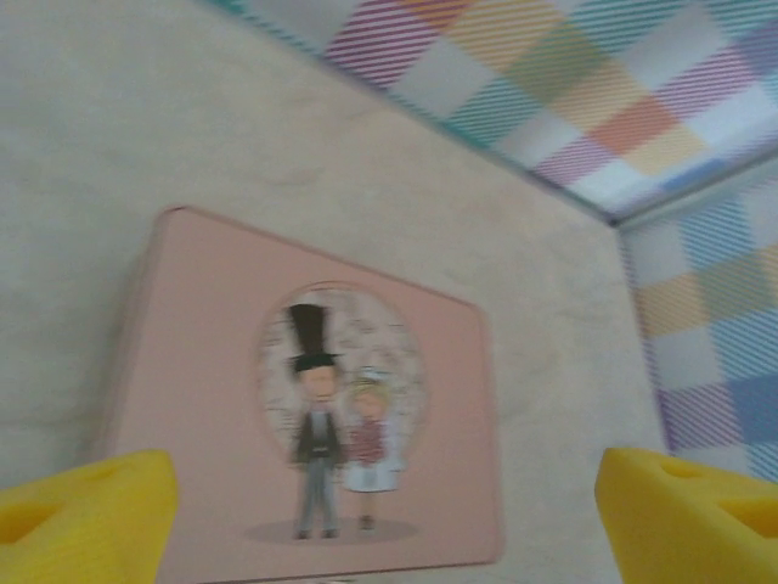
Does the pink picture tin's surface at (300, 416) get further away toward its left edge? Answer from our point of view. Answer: no
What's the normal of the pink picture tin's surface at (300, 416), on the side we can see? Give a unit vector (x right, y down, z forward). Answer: (0.61, -0.32, -0.73)
